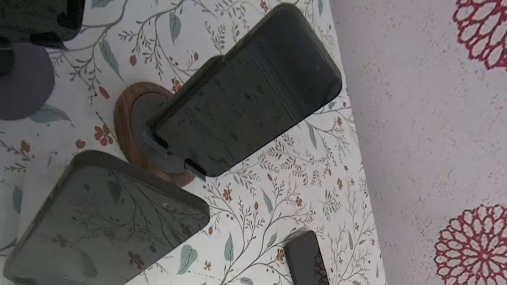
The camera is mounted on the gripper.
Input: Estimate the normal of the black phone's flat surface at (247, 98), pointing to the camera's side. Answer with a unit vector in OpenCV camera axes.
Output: x=-0.14, y=0.69, z=-0.71
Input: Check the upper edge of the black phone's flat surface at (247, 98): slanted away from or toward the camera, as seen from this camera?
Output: Toward
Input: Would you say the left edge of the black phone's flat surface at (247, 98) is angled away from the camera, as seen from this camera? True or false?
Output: True
